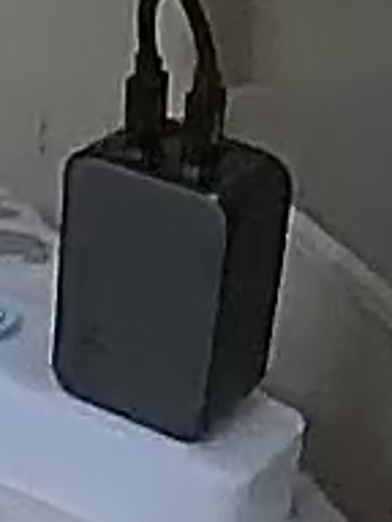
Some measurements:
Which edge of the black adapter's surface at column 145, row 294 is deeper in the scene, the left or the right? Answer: The left edge
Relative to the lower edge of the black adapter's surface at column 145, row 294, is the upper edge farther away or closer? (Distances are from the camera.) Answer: Closer
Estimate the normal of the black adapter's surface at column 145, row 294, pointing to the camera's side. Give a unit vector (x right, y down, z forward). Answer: (-0.36, 0.37, -0.86)
